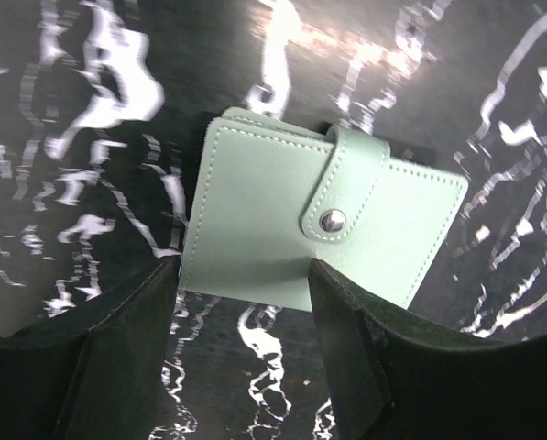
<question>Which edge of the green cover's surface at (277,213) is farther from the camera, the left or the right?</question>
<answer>the right edge</answer>
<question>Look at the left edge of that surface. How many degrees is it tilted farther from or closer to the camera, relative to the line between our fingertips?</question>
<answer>4° closer to the camera</answer>
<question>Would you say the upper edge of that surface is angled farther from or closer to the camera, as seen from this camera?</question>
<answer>closer to the camera</answer>
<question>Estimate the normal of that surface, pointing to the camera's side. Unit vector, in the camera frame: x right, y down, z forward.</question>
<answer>x=0.13, y=0.46, z=-0.88</answer>
